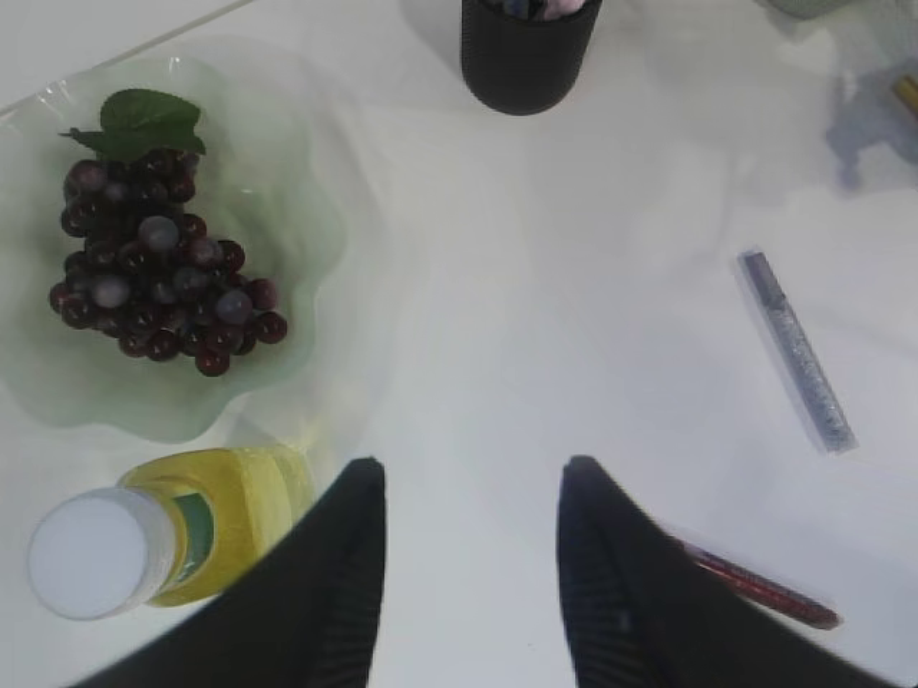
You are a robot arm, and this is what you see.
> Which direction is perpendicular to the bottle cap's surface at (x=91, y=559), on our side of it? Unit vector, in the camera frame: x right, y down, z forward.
x=0.03, y=-0.14, z=-0.99
